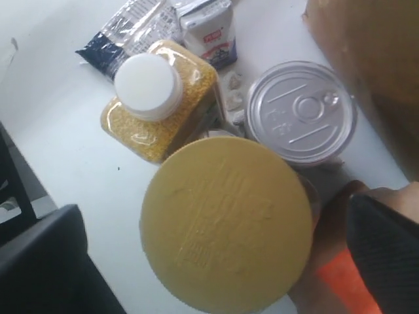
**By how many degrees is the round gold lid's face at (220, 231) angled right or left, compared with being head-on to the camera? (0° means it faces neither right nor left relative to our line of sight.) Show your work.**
Normal (right, down, forward): x=-0.10, y=-0.09, z=-0.99
Result: Left by 4°

